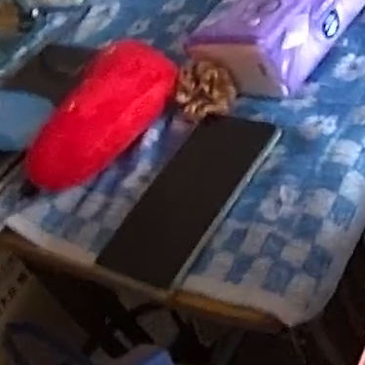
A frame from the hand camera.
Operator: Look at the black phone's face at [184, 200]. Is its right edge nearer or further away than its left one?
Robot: Nearer
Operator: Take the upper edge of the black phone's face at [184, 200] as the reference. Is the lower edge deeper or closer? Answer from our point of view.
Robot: Closer
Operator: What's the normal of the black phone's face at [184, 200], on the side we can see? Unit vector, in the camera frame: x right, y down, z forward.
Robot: [-0.38, -0.68, -0.63]
